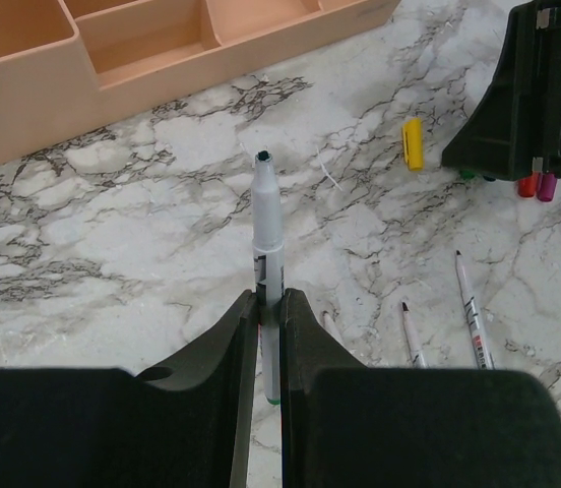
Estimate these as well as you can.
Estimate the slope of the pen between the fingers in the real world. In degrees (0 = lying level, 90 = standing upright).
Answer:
41 degrees
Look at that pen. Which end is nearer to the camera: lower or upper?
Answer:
upper
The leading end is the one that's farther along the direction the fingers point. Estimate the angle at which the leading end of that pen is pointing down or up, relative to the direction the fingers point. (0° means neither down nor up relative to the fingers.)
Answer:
73 degrees up
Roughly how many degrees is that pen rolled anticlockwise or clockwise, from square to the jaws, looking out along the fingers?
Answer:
0 degrees
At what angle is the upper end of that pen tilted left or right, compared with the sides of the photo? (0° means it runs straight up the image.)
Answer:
2 degrees left
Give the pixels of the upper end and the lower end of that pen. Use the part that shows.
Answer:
[265, 150] and [273, 404]
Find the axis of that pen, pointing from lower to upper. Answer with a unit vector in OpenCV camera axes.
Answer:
[-0.01, -0.84, -0.54]
